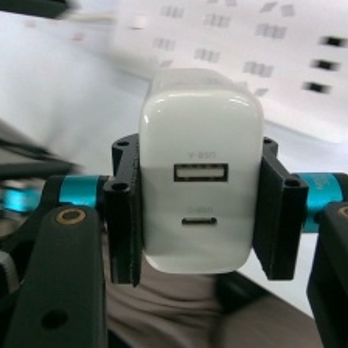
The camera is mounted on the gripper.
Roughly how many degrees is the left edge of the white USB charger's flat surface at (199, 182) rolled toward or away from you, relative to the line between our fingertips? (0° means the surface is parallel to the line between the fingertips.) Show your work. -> Normal (right, down, forward): x=0.03, y=0.37, z=-0.93
Line between the fingertips: x=1.00, y=0.00, z=0.05
Result: 1° away
